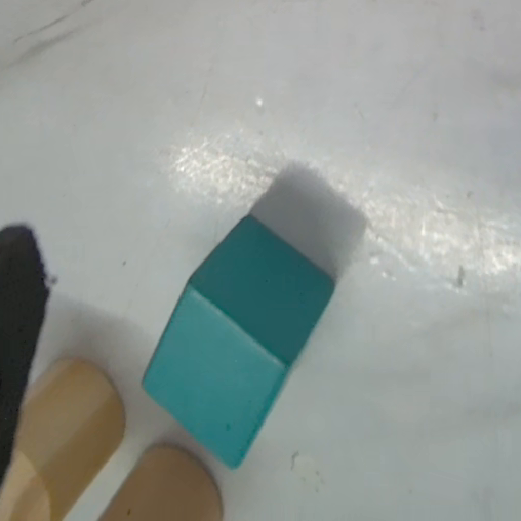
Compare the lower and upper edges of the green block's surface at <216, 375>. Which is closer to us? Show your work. Normal (right, down, forward): x=-0.44, y=0.48, z=-0.76
Result: upper
